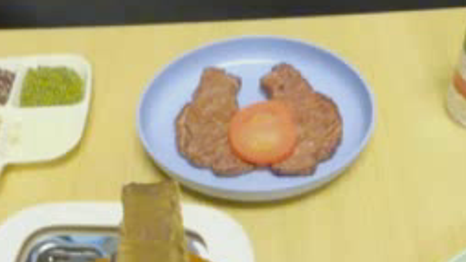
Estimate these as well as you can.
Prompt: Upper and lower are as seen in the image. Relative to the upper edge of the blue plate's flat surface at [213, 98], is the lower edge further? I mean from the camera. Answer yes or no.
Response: no

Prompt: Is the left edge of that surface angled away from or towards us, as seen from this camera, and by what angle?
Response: away by 5°

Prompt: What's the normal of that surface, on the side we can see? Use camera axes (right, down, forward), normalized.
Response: [-0.04, -0.67, -0.74]

